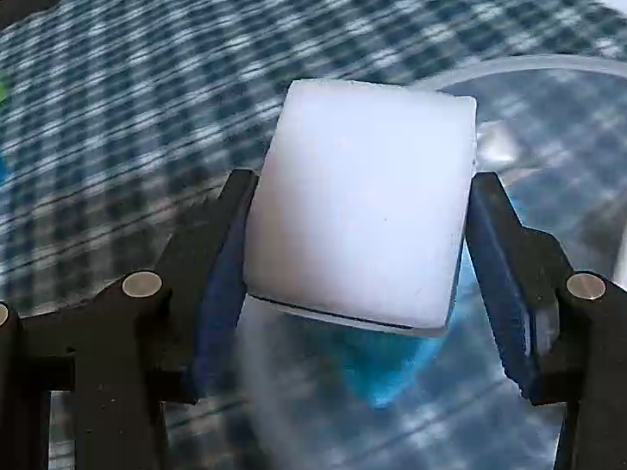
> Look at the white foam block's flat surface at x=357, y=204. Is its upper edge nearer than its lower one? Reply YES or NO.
NO
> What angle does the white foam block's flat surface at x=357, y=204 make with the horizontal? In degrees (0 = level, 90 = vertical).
17°
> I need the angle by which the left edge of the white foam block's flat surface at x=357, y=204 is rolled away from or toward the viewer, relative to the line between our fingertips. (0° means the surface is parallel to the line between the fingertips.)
6° away from the viewer
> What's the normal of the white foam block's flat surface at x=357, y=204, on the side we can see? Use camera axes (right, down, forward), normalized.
(-0.18, -0.27, -0.94)
